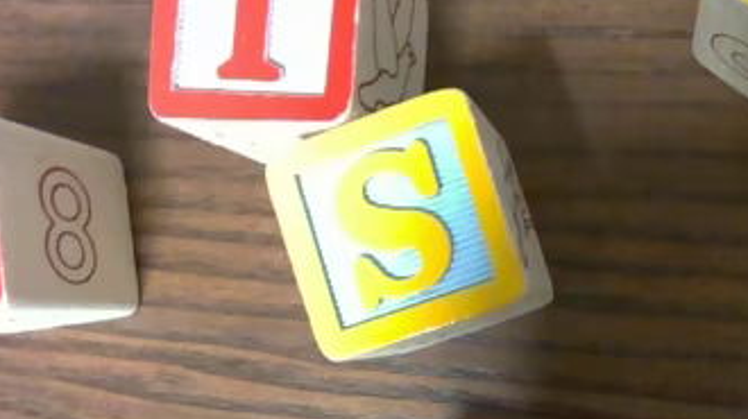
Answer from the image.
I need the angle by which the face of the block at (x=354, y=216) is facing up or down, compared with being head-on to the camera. 9 deg up
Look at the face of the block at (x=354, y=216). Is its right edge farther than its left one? No
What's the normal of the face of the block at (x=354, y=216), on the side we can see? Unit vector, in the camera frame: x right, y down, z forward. x=-0.36, y=-0.16, z=-0.92
